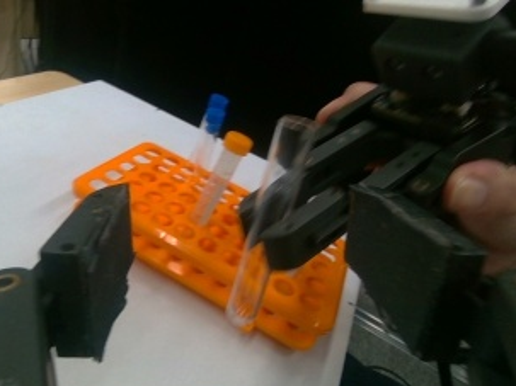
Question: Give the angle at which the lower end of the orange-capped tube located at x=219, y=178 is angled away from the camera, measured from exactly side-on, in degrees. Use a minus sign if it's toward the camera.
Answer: 26

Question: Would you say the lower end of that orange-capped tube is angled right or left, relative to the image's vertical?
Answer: Left

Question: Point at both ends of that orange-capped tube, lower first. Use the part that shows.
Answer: x=197, y=223 and x=241, y=133

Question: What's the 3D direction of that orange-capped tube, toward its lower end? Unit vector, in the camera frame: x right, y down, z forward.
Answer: [-0.45, 0.79, 0.42]

